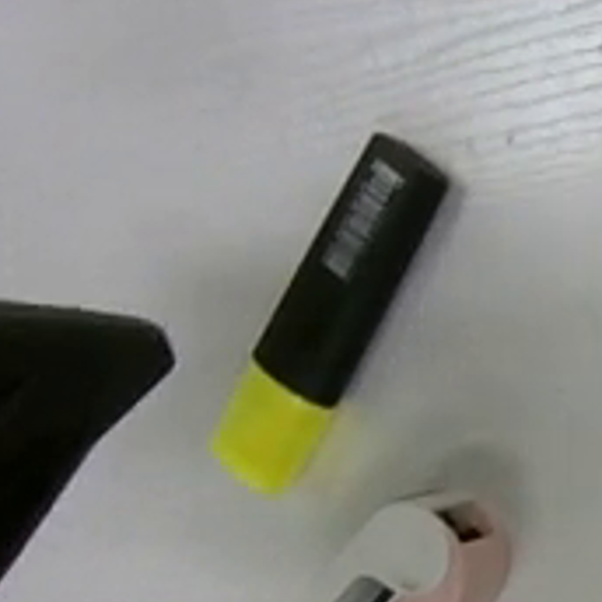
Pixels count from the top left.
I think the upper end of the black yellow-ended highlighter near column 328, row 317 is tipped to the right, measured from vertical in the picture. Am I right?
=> Yes
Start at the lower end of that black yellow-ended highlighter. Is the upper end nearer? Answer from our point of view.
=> Yes
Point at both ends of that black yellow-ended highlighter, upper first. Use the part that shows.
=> column 414, row 150 and column 244, row 484
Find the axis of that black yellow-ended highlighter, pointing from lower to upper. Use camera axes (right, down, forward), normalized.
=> [0.43, -0.85, -0.30]
